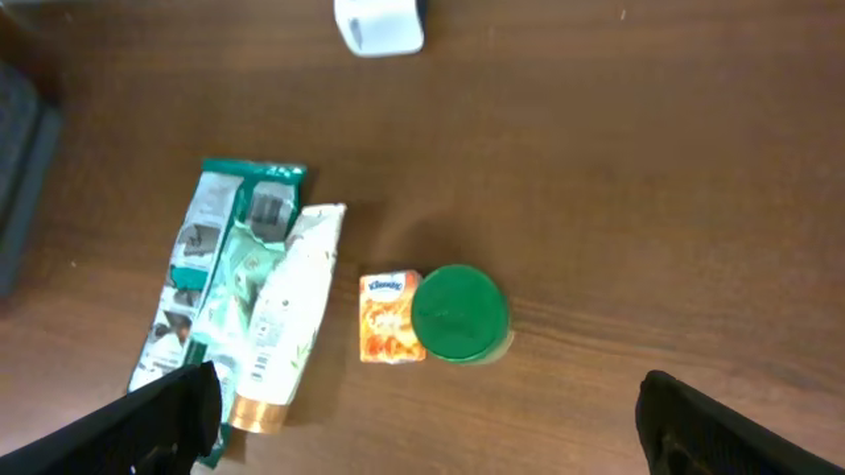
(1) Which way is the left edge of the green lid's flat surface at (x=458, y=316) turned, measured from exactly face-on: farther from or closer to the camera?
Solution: farther from the camera
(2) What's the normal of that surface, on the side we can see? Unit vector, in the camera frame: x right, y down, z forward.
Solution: [-0.29, -0.28, -0.91]
